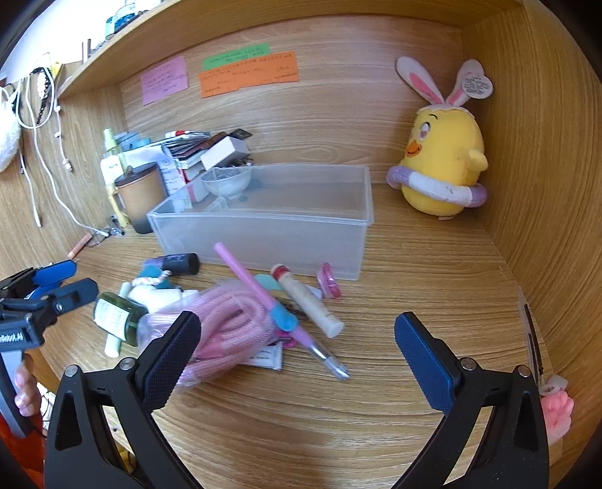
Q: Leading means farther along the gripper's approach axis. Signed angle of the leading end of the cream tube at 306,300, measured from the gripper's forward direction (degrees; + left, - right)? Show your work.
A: Ends: upper 274,265; lower 338,334
Axis, lower to upper (right, down, forward): x=-0.57, y=-0.49, z=0.66
Fingers: x=-0.02, y=-0.23, z=0.97
Result: 36
